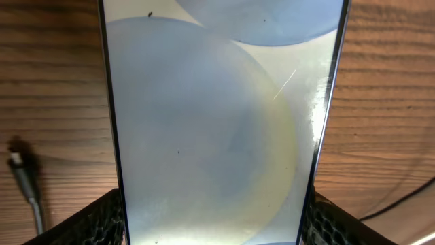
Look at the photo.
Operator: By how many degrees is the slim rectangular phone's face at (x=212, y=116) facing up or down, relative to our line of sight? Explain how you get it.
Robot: Normal (right, down, forward): (0.04, 0.32, -0.95)
Result: Down by 17 deg
